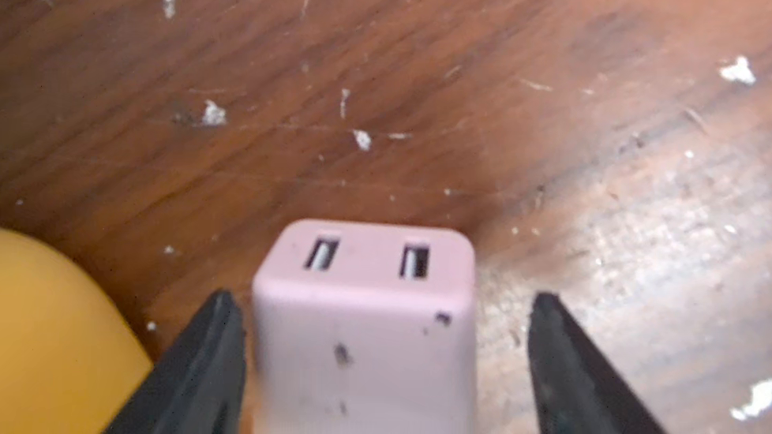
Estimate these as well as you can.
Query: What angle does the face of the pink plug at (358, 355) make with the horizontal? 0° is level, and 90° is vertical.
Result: 3 deg
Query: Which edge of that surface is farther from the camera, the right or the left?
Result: the left edge
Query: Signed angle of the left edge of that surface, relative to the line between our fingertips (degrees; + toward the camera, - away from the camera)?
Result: -9
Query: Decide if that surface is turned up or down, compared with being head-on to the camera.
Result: down
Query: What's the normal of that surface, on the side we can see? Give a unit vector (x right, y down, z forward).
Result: (-0.13, 0.51, -0.85)
